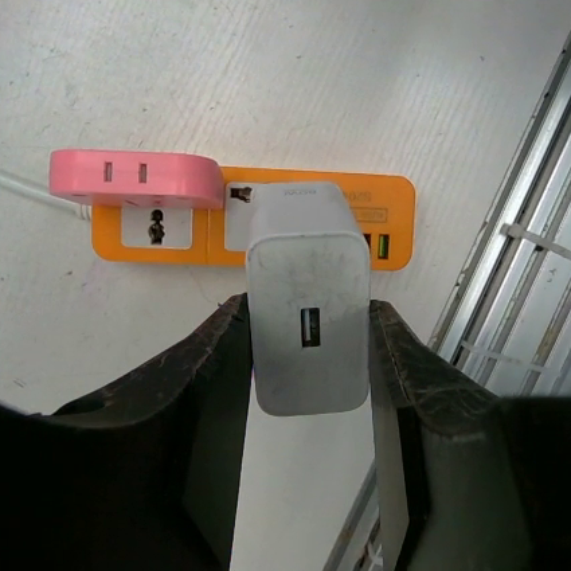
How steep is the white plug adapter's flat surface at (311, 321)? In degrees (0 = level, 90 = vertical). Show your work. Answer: Normal (right, down, forward): [0.01, 0.35, -0.94]
Up: [0.03, 0.18, -0.98]
Result: 11 deg
